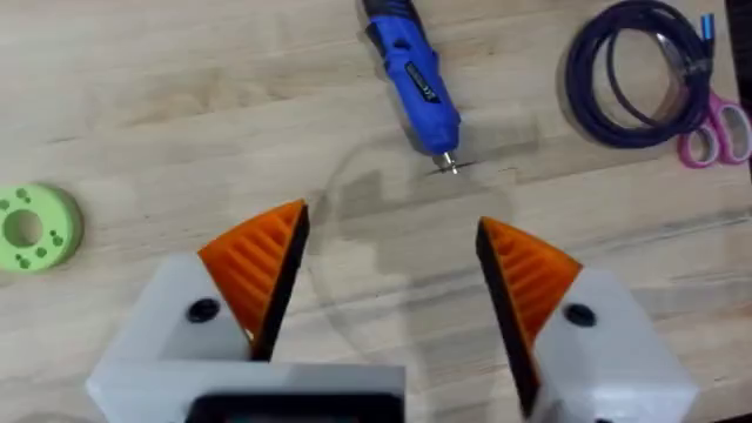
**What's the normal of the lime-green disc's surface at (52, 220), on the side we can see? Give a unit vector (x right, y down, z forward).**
(0.06, 0.03, -1.00)

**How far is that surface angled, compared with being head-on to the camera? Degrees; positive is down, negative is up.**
3

